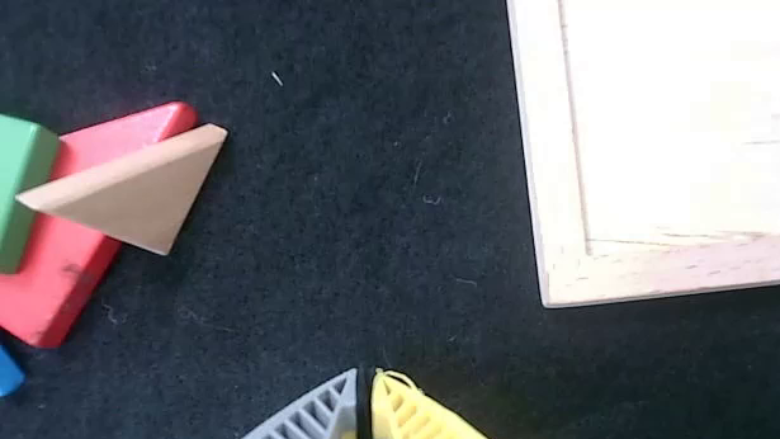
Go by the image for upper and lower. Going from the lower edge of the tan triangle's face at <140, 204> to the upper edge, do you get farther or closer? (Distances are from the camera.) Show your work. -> Normal (right, down, forward): x=0.80, y=0.34, z=-0.49
Result: Closer
